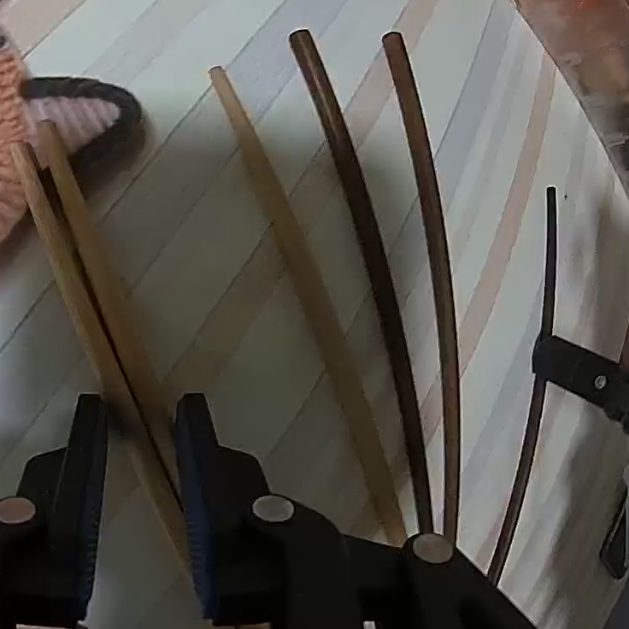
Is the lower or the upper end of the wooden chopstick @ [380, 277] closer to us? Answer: the upper end
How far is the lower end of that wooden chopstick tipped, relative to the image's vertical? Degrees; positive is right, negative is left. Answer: 14
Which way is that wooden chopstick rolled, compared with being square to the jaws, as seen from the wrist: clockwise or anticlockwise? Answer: anticlockwise
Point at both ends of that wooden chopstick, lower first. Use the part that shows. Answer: [426, 533] and [296, 30]
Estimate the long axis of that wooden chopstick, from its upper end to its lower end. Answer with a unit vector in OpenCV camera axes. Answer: x=0.27, y=0.94, z=0.19
